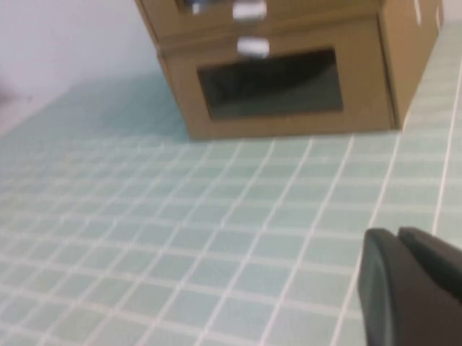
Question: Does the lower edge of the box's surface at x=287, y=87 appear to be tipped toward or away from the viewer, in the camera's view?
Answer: Away from the viewer.

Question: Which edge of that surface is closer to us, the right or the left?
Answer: The right edge.

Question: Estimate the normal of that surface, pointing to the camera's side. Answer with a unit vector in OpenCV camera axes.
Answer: x=-0.46, y=0.61, z=-0.64

